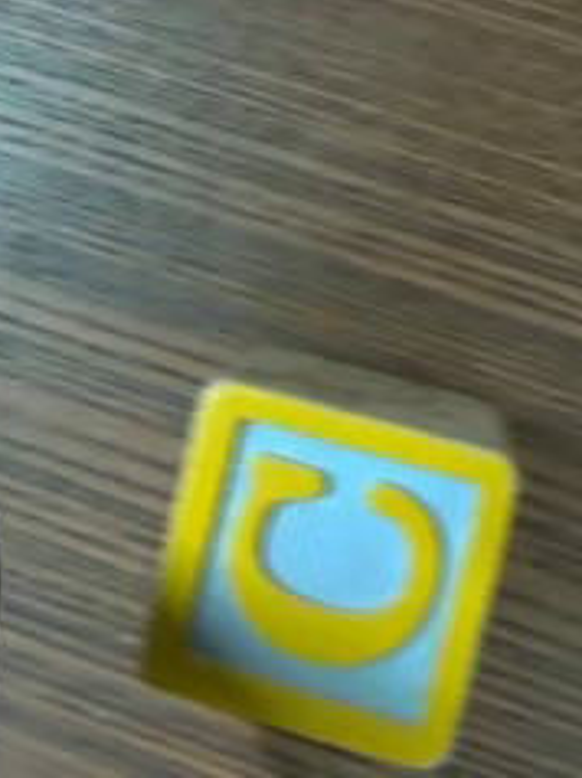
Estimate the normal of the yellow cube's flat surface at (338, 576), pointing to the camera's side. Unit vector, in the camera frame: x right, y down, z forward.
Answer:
[-0.11, 0.16, -0.98]
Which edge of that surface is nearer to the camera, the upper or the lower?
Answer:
the upper edge
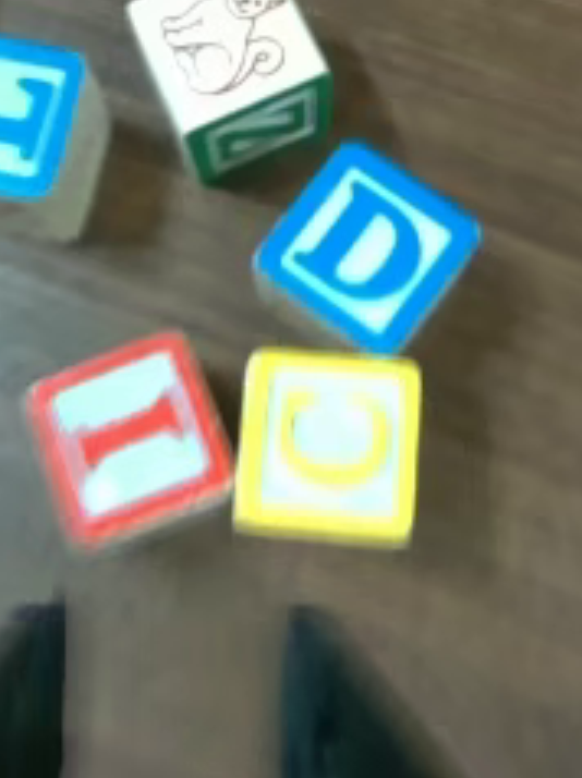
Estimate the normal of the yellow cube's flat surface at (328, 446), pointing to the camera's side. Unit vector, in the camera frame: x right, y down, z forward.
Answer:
[-0.01, -0.10, -1.00]
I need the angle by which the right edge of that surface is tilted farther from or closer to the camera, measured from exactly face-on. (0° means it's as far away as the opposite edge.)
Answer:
farther from the camera by 2°
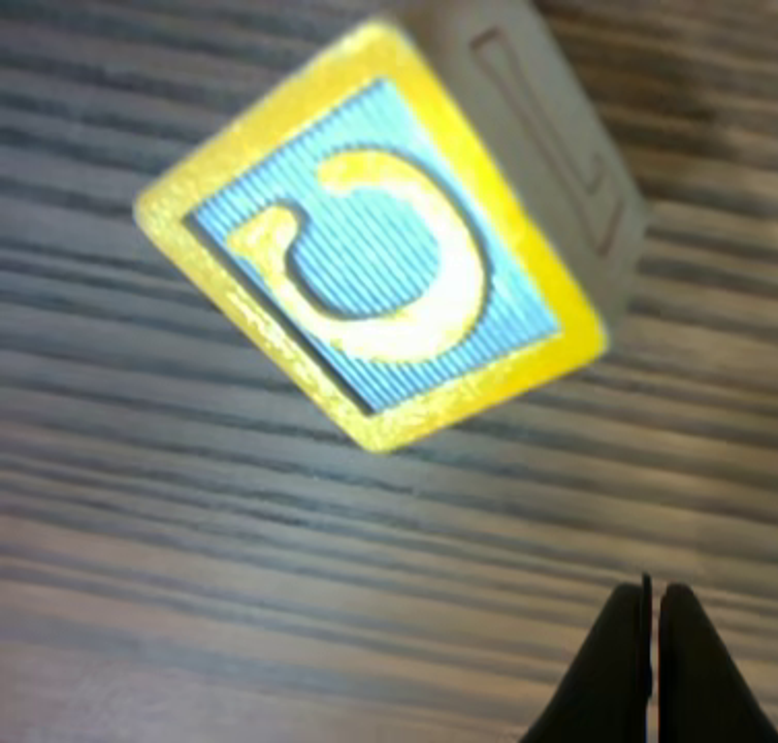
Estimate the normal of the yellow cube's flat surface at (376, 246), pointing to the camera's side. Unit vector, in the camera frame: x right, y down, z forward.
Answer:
[-0.42, 0.55, -0.72]
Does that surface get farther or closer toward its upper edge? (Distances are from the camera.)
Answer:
closer
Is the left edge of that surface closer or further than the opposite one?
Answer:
further
